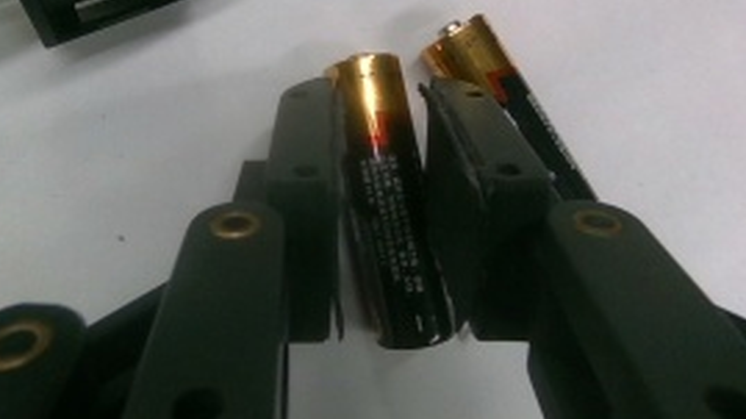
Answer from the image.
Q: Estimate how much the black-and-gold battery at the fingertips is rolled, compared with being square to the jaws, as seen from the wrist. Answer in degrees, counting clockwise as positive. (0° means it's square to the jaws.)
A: -9
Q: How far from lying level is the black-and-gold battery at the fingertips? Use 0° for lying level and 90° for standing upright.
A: 2°
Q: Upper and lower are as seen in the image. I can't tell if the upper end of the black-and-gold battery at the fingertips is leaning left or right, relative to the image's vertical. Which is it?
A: Left
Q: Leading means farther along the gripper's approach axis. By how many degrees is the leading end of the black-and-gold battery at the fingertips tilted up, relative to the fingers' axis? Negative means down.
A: 61
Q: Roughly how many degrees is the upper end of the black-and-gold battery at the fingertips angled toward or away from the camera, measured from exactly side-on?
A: 1° away
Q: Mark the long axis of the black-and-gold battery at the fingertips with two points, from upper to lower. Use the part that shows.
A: x=364, y=55 and x=409, y=348
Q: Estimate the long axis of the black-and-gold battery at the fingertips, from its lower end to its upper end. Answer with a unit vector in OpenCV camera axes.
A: x=-0.14, y=-0.99, z=0.00
